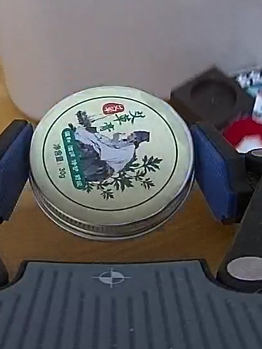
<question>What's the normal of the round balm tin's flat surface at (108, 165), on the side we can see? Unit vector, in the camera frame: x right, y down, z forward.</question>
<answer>(0.01, -0.40, -0.92)</answer>
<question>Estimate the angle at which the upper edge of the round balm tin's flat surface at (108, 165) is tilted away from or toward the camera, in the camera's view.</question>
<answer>25° away from the camera</answer>
